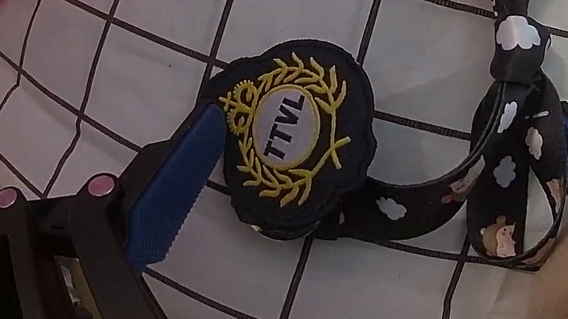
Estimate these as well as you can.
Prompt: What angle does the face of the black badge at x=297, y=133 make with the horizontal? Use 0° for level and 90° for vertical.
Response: 11 degrees

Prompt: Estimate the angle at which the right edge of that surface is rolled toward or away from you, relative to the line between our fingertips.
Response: toward by 10 degrees

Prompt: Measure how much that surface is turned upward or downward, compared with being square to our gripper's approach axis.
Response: up by 36 degrees

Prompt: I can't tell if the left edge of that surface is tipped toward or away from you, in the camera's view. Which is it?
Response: away

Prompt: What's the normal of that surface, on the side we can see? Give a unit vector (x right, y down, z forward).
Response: [-0.40, 0.05, -0.92]

